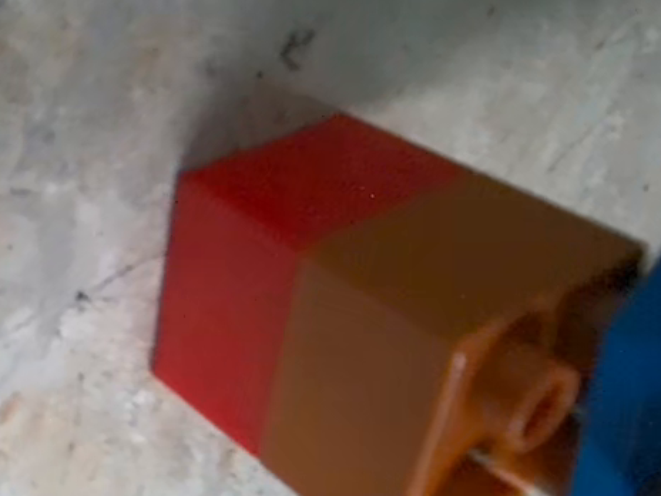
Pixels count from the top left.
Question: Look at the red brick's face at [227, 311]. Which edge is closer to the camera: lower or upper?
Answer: The upper edge

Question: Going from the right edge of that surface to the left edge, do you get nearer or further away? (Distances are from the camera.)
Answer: Further away

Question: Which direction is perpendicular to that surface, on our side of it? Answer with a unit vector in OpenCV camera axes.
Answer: [-0.50, 0.38, -0.78]

